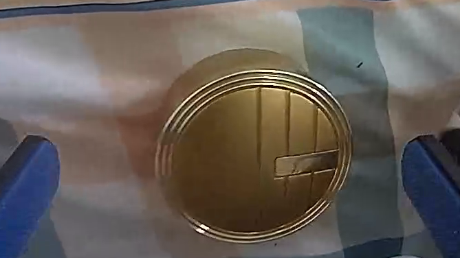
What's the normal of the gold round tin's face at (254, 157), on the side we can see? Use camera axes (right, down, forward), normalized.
(0.09, 0.36, -0.93)
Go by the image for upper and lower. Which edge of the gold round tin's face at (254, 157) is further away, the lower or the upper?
Lower
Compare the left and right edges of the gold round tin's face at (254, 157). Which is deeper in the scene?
Right
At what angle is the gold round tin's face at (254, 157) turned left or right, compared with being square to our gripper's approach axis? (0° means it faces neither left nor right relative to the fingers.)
Right by 4°
